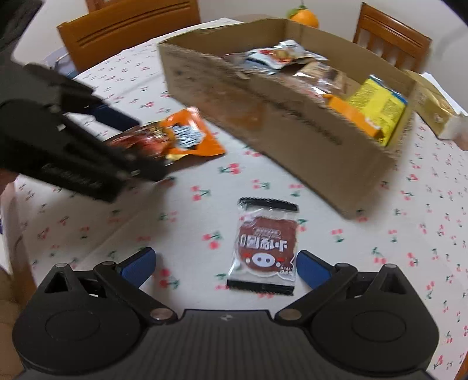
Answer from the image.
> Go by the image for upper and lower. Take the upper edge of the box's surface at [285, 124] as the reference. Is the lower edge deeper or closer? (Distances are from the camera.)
Deeper
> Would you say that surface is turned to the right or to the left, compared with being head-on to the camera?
Left
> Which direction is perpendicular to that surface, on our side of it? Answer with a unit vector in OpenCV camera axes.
[-0.69, 0.61, -0.39]
